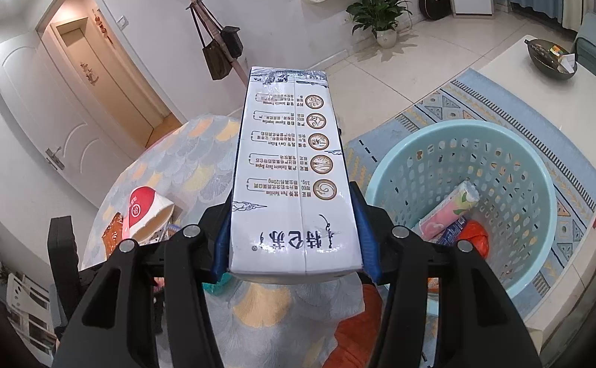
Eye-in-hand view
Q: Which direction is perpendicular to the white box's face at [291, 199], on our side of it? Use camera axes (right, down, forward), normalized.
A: (0.14, -0.48, -0.86)
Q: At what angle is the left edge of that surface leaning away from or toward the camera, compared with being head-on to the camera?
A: Toward by 7 deg
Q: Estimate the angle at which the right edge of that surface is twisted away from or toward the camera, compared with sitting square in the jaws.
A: Away by 8 deg
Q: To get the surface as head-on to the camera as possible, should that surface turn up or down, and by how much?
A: Turn it down by 25 deg
